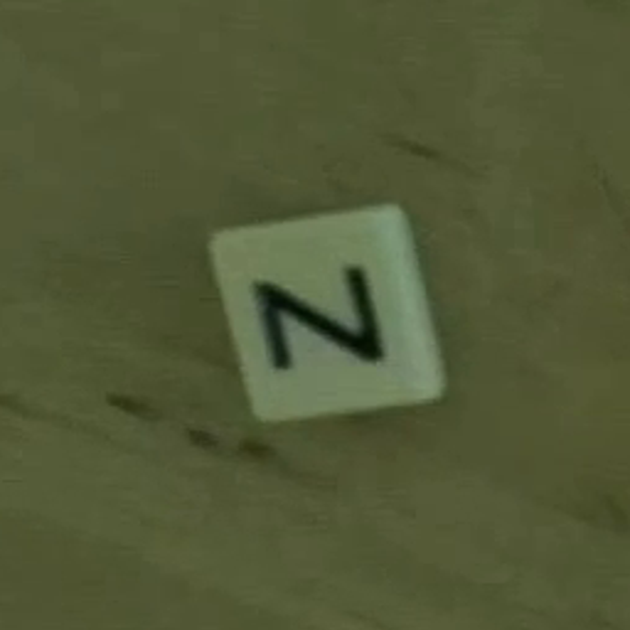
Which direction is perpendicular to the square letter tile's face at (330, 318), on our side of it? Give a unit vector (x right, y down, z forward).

(-0.43, 0.16, -0.89)

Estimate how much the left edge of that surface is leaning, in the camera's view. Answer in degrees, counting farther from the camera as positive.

26

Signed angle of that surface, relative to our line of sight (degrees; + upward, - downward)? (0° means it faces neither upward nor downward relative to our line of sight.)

-10

